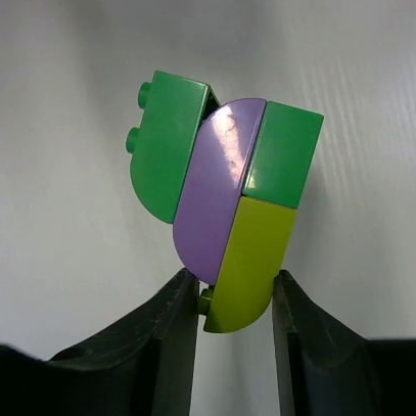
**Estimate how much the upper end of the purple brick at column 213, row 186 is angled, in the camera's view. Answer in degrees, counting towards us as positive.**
1

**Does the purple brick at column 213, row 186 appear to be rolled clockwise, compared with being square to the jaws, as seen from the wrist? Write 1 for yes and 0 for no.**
1

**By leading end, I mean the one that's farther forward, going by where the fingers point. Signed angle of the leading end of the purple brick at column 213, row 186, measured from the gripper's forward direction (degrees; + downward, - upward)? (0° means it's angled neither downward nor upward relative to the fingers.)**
-45

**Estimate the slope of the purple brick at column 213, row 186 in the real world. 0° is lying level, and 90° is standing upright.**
3°

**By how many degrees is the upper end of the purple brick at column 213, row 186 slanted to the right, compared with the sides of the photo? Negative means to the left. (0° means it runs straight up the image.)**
15

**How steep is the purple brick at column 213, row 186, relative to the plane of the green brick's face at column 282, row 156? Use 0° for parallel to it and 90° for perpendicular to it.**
1°

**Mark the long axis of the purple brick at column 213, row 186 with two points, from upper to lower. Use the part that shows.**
column 238, row 91 and column 189, row 279

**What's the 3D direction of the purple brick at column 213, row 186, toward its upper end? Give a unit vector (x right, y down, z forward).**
x=0.25, y=-0.96, z=-0.06

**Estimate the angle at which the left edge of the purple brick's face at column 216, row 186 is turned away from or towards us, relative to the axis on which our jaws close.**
3° away from us

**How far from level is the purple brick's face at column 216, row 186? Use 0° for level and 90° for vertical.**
3°

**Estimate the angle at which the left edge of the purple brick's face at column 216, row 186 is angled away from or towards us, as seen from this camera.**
8° away from us

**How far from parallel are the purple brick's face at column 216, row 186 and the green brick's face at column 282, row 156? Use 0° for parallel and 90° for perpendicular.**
3°

